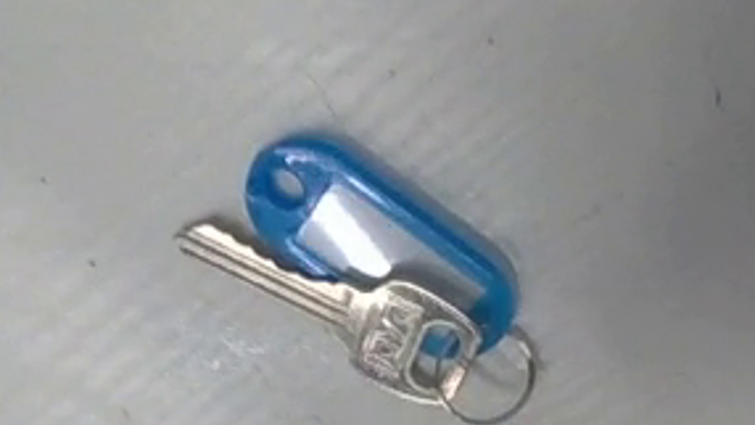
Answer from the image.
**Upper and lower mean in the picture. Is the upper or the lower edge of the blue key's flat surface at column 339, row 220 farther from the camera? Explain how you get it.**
Normal (right, down, forward): x=-0.21, y=0.40, z=-0.89
Result: the lower edge

